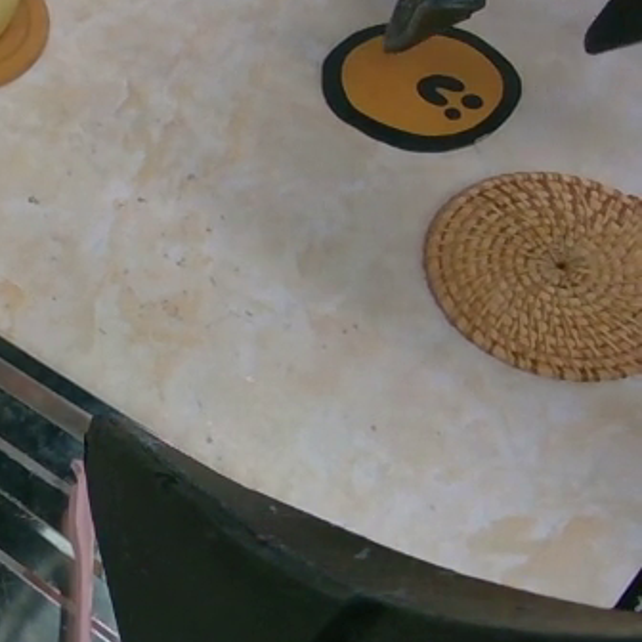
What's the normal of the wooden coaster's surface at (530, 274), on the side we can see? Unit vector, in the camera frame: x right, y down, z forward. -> (0.30, -0.37, -0.88)
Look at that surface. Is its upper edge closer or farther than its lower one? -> farther
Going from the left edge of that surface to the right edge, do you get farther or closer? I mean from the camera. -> farther
